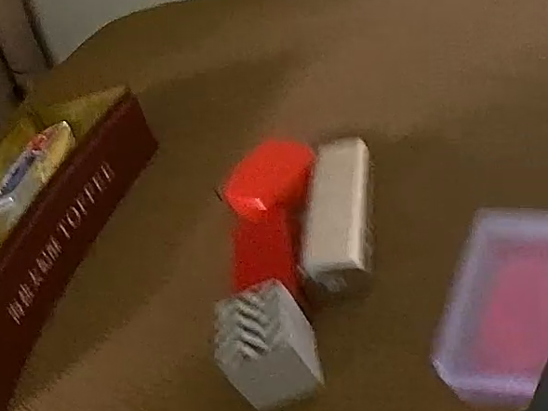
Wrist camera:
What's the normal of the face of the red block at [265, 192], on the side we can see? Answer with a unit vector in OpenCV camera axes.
x=-0.40, y=-0.73, z=-0.56

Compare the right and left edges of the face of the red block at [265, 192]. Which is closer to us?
the right edge

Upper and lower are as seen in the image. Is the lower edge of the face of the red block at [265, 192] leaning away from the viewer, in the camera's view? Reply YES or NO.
NO

